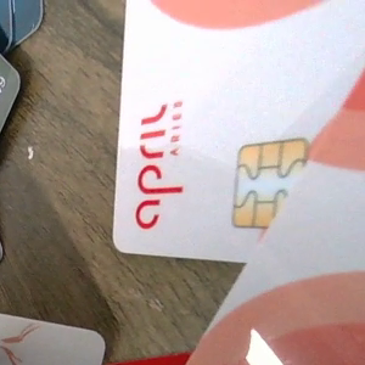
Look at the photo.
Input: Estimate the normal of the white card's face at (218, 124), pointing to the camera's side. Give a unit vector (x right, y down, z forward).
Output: (-0.59, -0.10, -0.80)
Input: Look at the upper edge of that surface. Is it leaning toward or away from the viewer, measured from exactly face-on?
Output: Away from the viewer.
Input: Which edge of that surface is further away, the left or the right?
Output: The left edge.
